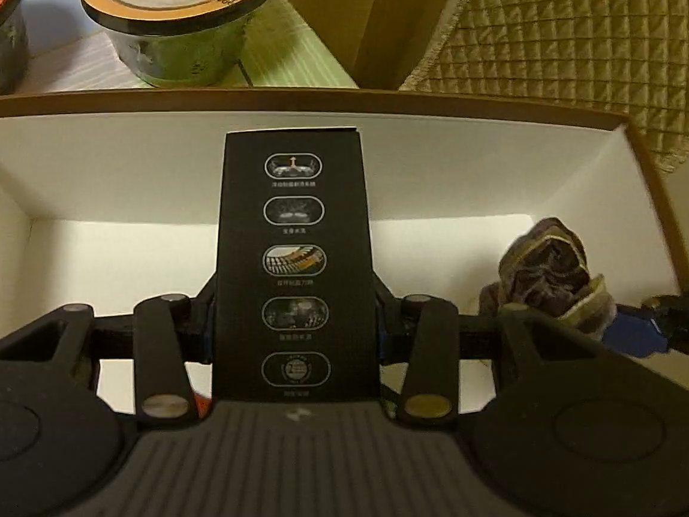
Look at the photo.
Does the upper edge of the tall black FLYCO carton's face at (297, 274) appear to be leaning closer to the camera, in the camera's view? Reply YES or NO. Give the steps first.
Normal (right, down, forward): x=0.09, y=-0.37, z=-0.93
Result: NO
